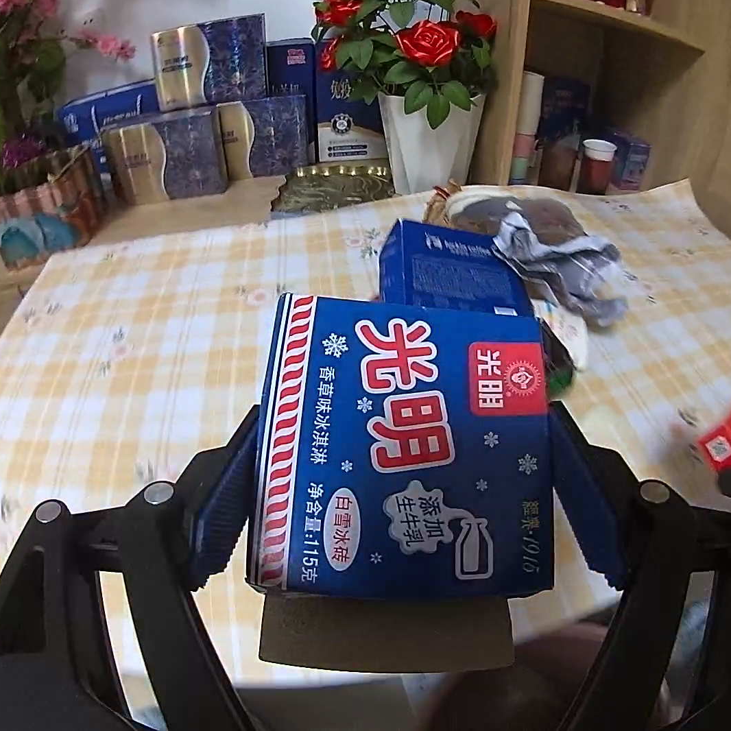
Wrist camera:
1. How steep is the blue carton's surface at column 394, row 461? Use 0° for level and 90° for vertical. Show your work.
Normal (right, down, forward): (0.03, -0.38, -0.92)
Up: (-0.02, -0.67, -0.74)
Result: 20°
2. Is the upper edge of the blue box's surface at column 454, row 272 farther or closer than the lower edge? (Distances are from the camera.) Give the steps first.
Normal (right, down, forward): (0.19, -0.44, -0.88)
Result: farther
